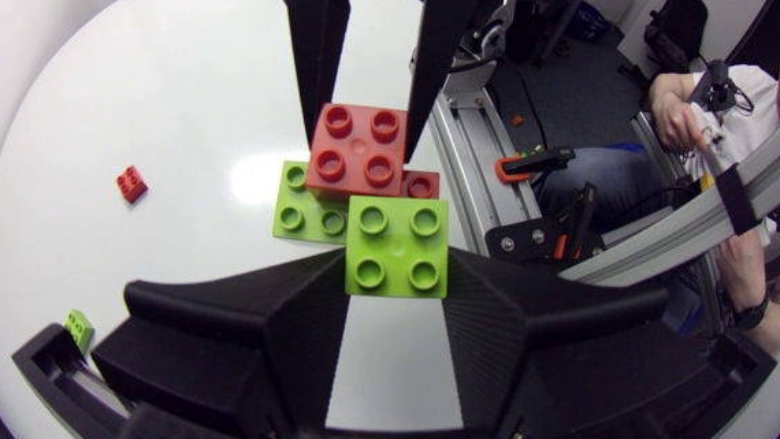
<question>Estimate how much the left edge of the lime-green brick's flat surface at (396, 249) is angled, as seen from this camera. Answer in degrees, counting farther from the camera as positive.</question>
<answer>-4</answer>
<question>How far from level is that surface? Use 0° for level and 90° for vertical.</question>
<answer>16 deg</answer>
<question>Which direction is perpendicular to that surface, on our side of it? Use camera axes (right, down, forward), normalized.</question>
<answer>x=0.04, y=-0.14, z=-0.99</answer>
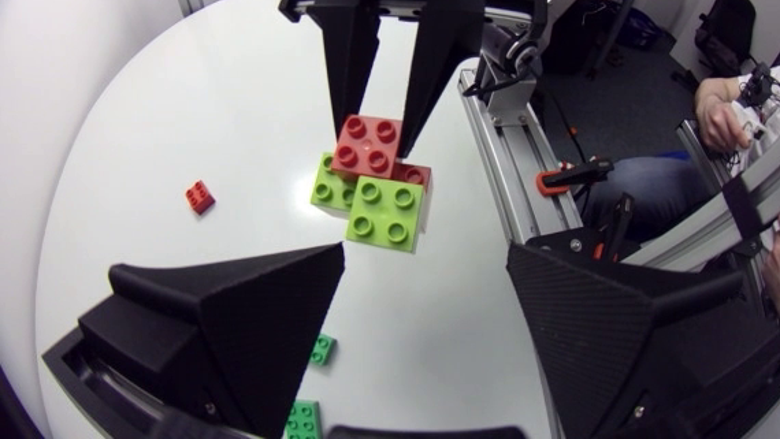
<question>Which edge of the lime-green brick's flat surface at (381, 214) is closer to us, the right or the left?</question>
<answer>the right edge</answer>
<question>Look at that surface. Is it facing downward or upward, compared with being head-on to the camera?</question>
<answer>upward</answer>
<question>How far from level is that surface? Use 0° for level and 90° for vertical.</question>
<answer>17 deg</answer>
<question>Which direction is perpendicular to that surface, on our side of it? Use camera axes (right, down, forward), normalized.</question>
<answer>x=-0.15, y=-0.18, z=-0.97</answer>
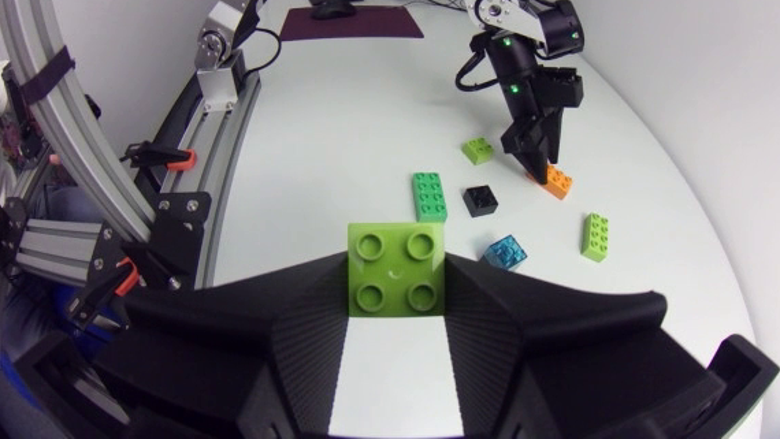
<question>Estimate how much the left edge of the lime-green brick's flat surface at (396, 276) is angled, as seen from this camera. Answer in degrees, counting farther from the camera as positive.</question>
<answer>0</answer>
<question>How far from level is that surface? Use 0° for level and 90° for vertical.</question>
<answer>31 deg</answer>
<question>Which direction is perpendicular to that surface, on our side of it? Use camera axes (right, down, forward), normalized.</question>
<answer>x=-0.02, y=-0.05, z=-1.00</answer>
